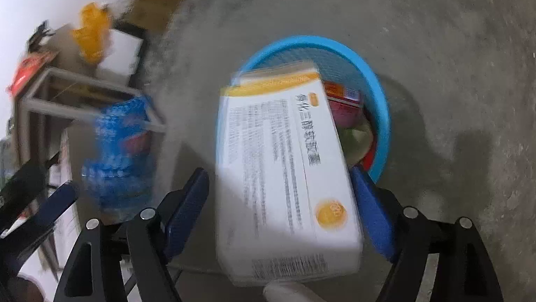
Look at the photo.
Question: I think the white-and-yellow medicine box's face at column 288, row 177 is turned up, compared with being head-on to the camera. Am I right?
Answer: Yep.

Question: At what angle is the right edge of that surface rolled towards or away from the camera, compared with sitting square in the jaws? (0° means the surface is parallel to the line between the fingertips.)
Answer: Towards by 7°.

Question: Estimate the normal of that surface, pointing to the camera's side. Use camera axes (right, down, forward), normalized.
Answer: (-0.16, -0.43, -0.89)

